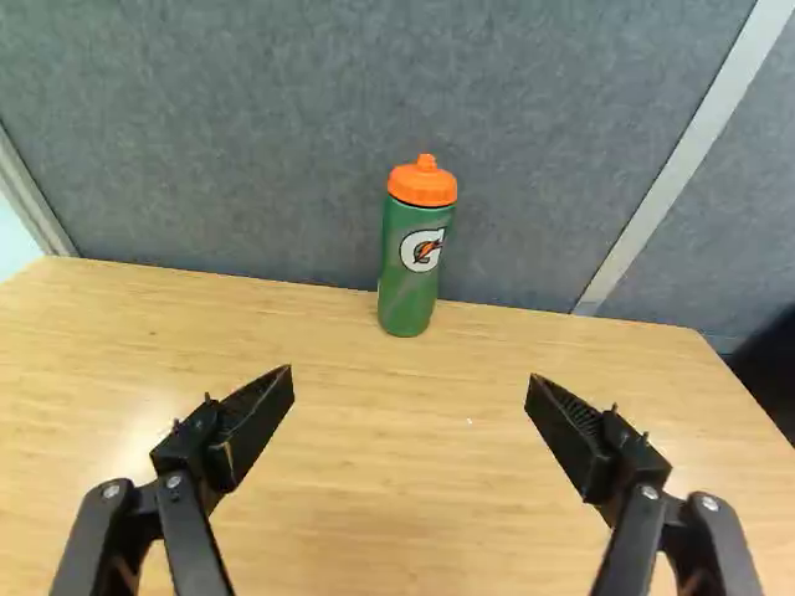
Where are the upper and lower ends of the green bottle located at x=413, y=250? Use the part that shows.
x=424, y=153 and x=402, y=336

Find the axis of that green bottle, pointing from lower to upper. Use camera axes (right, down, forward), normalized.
(0.07, -0.78, -0.63)

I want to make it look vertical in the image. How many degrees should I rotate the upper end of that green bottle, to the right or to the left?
Turn it to the left by 7 deg

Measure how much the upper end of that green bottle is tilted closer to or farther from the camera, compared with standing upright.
Farther from the camera by 2 deg

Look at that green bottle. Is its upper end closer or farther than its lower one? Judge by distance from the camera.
Closer

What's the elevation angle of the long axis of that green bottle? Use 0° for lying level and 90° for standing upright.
88 deg

